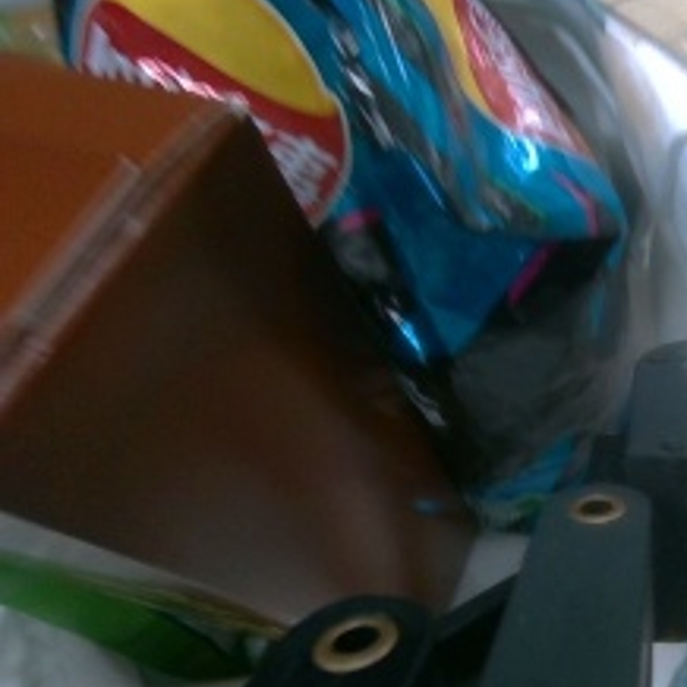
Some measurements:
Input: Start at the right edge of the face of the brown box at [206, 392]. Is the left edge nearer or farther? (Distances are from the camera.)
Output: nearer
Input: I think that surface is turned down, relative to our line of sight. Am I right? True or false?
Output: true
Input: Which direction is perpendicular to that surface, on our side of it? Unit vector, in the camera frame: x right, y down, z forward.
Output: x=0.83, y=0.27, z=-0.48
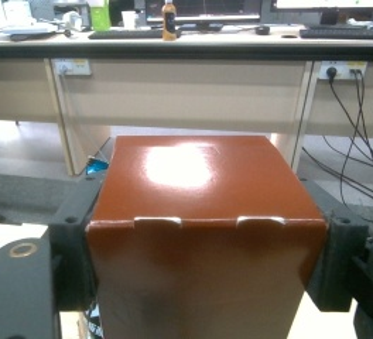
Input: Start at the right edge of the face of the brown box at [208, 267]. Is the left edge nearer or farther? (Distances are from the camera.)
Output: nearer
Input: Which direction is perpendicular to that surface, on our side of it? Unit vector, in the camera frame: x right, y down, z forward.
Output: x=0.09, y=0.51, z=-0.85
